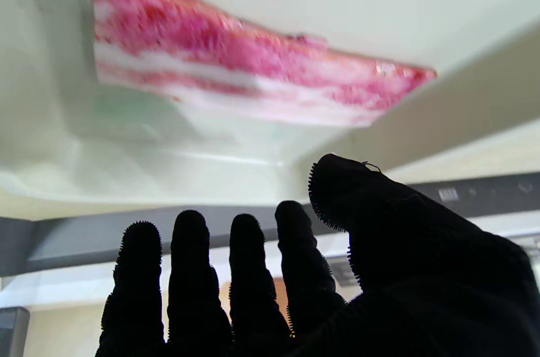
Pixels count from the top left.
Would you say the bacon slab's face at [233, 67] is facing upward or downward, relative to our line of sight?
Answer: Down
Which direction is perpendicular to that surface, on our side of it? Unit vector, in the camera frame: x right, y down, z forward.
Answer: [0.03, 0.96, -0.30]
